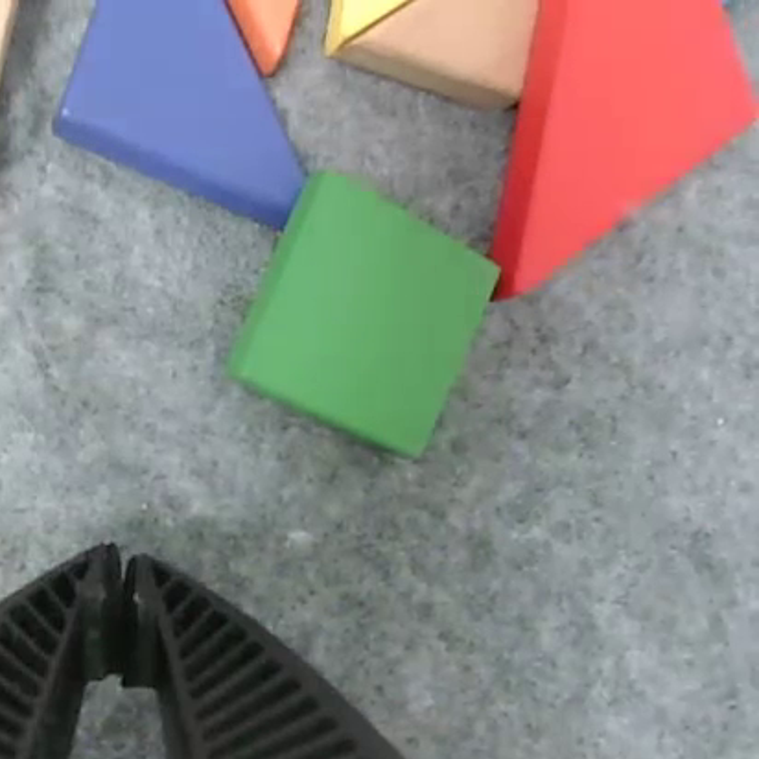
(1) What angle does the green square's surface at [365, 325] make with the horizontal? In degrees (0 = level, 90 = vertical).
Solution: 4 degrees
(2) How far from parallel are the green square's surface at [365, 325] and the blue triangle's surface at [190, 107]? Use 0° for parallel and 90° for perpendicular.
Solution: 3 degrees
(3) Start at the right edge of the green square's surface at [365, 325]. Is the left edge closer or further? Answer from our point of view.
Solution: Closer
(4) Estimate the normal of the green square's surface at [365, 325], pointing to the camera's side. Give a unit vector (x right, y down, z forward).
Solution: x=0.42, y=-0.04, z=-0.91
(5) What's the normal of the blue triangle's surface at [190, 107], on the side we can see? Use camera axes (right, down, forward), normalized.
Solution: x=0.43, y=-0.09, z=-0.90
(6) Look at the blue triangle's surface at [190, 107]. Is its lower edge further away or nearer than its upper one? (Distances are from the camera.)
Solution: Nearer
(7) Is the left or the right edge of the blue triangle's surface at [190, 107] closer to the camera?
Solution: The left edge
